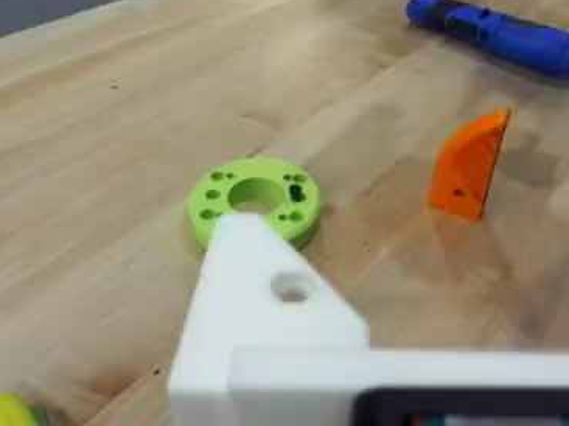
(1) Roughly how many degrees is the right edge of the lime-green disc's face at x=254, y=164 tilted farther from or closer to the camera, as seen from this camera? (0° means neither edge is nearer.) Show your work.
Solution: Normal (right, down, forward): x=-0.02, y=-0.72, z=-0.69
Result: 4 degrees closer to the camera
